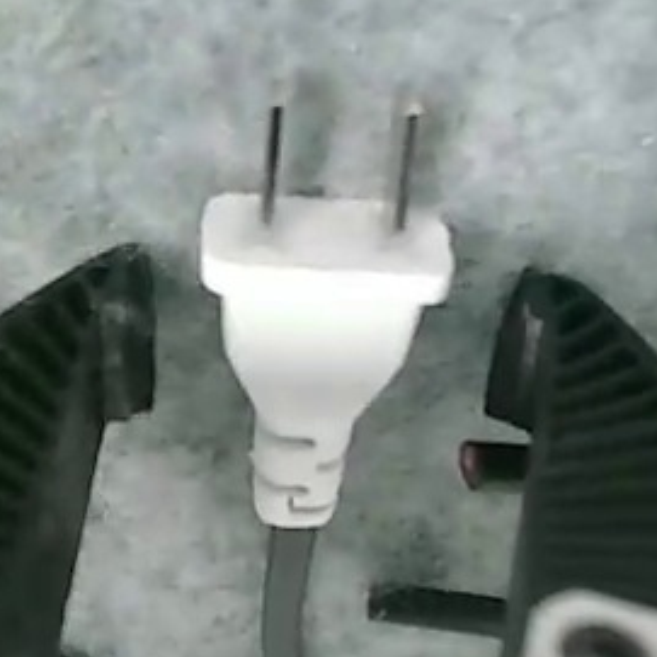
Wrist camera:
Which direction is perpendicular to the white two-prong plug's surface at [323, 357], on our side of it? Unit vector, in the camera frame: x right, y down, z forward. [0.12, 0.61, -0.78]
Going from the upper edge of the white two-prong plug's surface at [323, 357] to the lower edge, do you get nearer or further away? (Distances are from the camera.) further away
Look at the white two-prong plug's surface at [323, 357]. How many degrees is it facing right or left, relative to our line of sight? right by 9°
